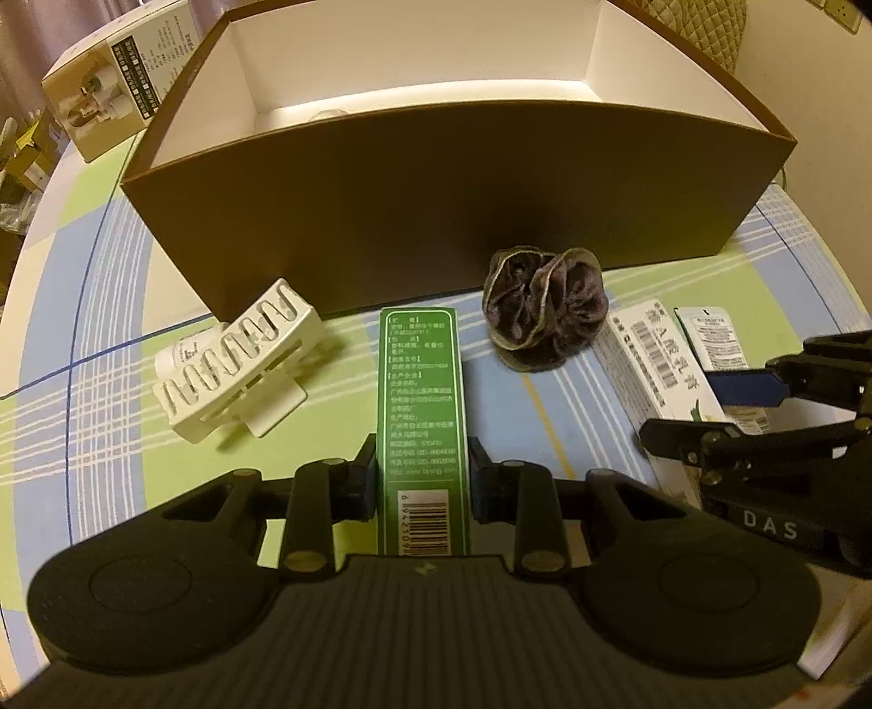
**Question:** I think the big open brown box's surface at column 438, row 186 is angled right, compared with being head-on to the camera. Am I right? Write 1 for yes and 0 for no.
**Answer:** 1

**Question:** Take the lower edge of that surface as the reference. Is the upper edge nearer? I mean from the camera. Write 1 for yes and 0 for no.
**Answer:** 1

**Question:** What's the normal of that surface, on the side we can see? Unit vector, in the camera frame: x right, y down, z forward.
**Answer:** x=0.21, y=0.89, z=-0.41

